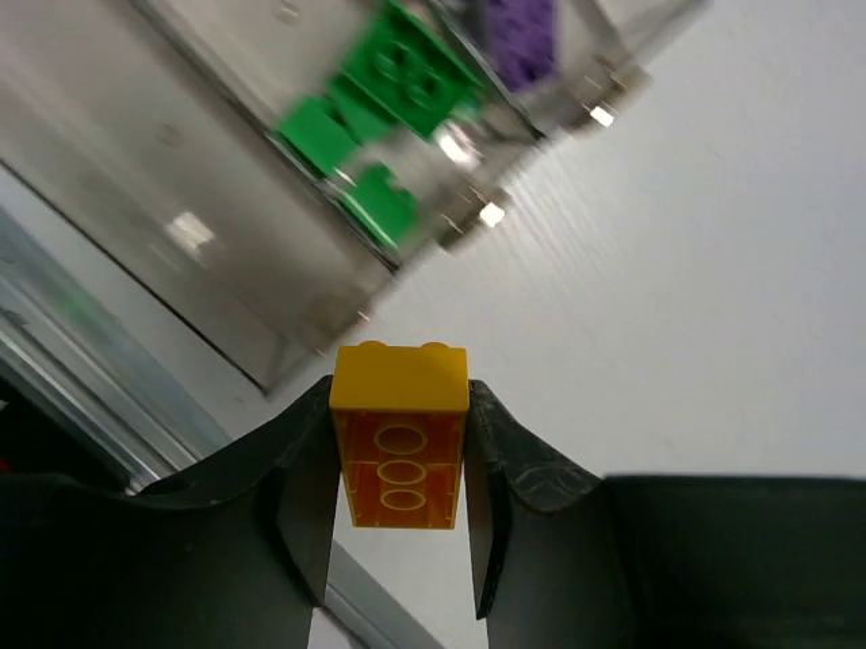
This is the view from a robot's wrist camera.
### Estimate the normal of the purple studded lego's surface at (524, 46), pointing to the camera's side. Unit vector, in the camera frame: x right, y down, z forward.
x=0.39, y=0.78, z=-0.49

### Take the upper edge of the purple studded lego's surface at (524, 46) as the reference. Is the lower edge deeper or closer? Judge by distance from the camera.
Deeper

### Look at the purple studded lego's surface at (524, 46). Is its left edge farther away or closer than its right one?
Closer

